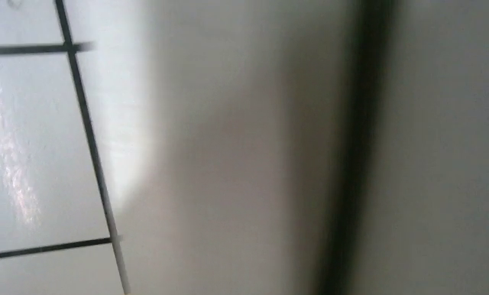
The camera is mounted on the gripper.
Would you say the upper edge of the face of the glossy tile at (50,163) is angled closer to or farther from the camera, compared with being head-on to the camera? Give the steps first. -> Normal (right, down, forward): x=0.19, y=0.20, z=-0.96
Result: Closer to the camera
